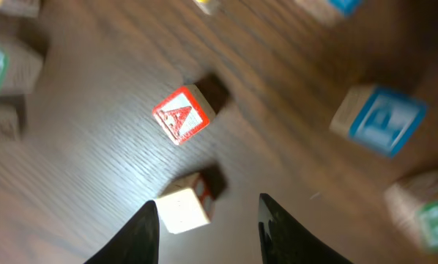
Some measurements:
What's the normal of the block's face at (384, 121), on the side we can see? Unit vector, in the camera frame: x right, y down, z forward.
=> x=-0.12, y=0.21, z=-0.97
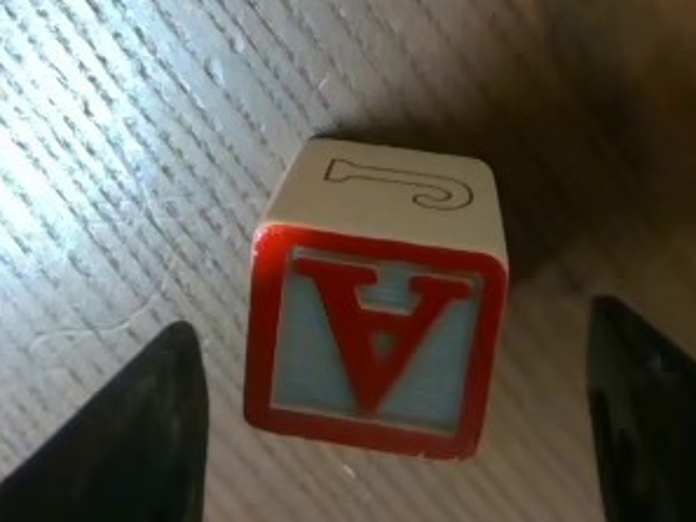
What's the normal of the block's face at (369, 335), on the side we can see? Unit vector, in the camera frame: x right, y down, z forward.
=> x=-0.12, y=0.42, z=-0.90
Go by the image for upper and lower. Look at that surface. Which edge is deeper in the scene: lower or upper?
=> lower
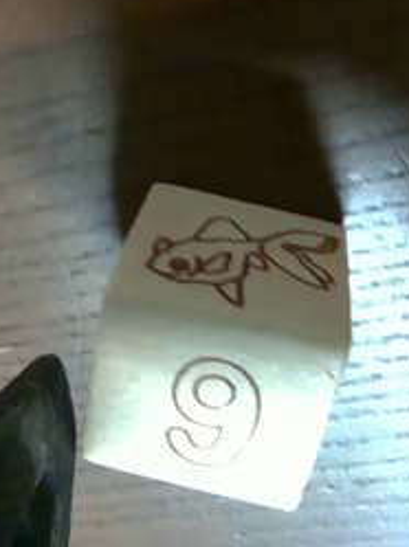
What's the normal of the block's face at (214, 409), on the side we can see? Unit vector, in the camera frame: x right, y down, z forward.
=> x=-0.16, y=0.51, z=-0.84
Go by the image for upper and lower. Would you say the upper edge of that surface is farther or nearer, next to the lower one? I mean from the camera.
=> nearer
